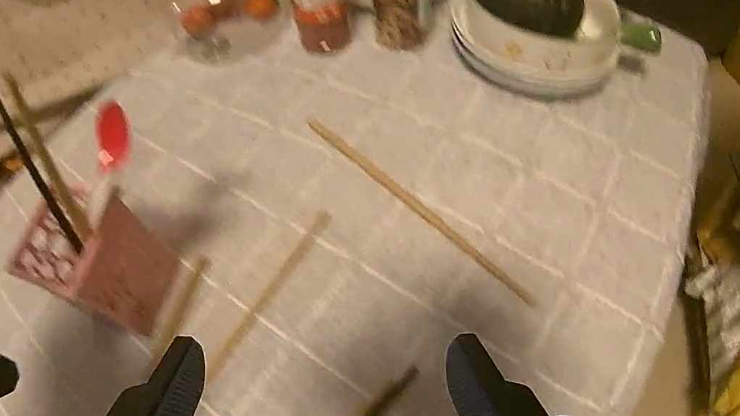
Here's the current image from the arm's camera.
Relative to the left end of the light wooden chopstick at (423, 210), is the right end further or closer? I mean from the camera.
Closer.
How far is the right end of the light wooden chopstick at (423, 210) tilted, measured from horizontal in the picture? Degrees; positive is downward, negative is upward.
39
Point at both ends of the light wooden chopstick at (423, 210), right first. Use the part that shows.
(534, 304) and (308, 120)
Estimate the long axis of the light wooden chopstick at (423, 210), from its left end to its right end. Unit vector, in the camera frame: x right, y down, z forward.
[0.69, 0.59, -0.42]
